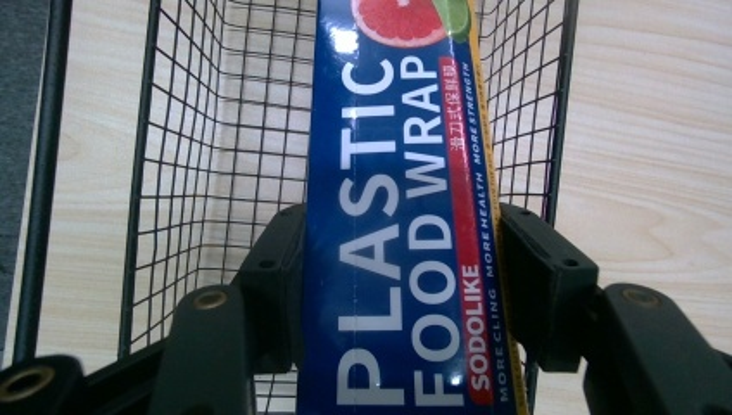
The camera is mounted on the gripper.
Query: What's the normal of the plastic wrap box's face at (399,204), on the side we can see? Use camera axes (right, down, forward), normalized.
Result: [0.02, -0.25, -0.97]
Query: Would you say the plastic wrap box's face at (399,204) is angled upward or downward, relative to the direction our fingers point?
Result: up
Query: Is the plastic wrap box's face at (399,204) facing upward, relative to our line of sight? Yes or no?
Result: yes
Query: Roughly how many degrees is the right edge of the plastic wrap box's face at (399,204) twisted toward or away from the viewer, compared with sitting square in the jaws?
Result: 1 degree away
